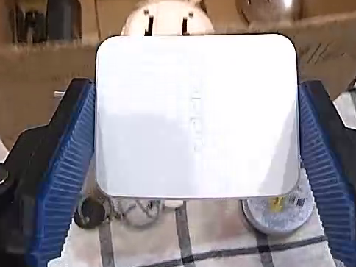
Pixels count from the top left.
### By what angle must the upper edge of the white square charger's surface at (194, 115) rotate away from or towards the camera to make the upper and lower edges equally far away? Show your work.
Normal (right, down, forward): x=-0.04, y=0.14, z=-0.99
Result: Turn it 6 deg away from the camera

